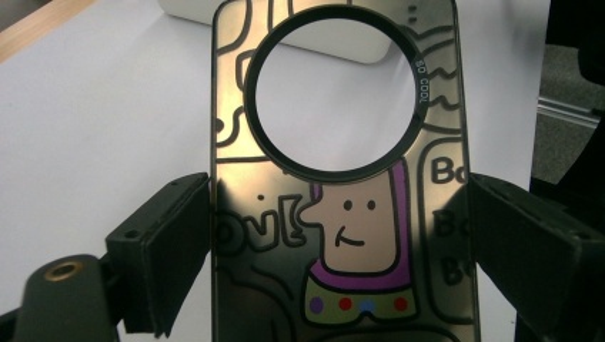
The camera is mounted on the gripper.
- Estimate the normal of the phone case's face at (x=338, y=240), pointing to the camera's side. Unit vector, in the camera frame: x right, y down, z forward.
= (-0.07, -0.09, -0.99)
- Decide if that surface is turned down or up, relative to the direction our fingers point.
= Up
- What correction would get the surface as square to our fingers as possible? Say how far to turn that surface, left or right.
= Turn it right by 4°
